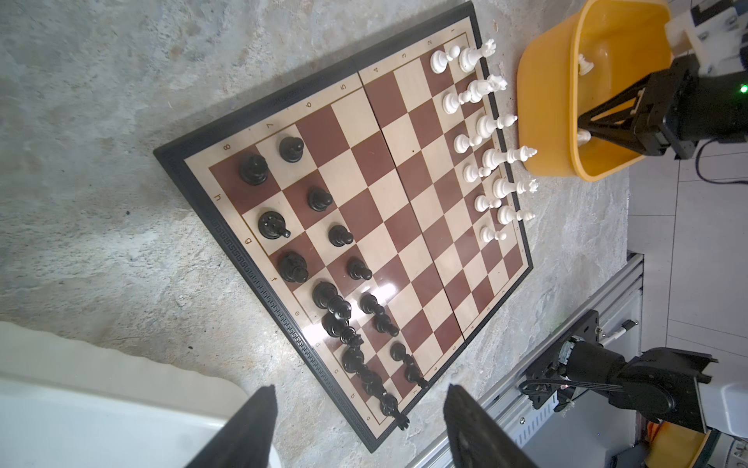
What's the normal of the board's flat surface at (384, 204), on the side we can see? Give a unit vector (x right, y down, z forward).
x=0.51, y=0.09, z=-0.86
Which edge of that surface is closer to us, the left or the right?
the left edge
